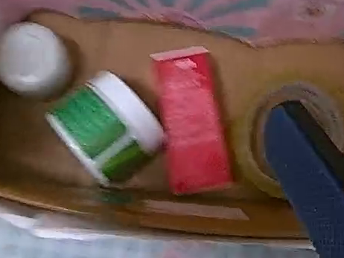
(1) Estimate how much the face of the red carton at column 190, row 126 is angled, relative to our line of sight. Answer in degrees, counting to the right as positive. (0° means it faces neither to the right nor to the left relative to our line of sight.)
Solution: 5
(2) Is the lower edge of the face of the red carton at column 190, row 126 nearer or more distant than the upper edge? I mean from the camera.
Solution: Nearer.
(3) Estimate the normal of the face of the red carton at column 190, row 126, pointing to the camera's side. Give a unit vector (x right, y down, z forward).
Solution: x=0.05, y=-0.15, z=-0.99
